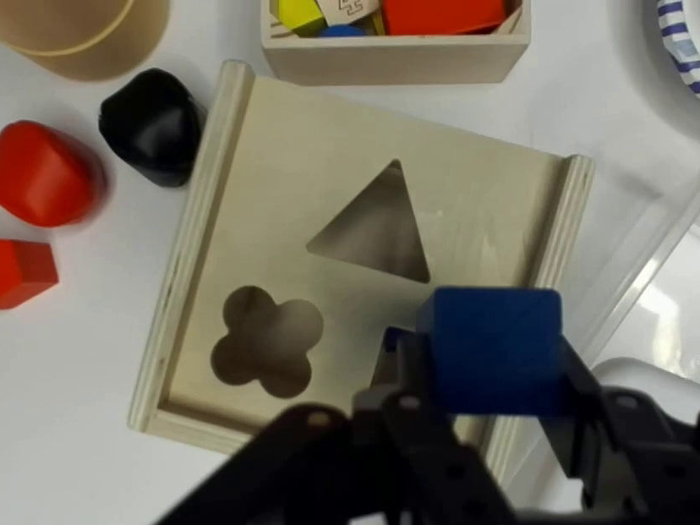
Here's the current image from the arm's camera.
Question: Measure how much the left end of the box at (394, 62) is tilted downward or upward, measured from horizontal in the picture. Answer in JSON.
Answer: {"direction": "down", "degrees": 1}

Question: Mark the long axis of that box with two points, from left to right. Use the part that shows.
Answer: (262, 64) and (528, 60)

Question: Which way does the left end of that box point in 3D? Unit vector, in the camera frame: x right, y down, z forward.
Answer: (-1.00, 0.02, 0.00)

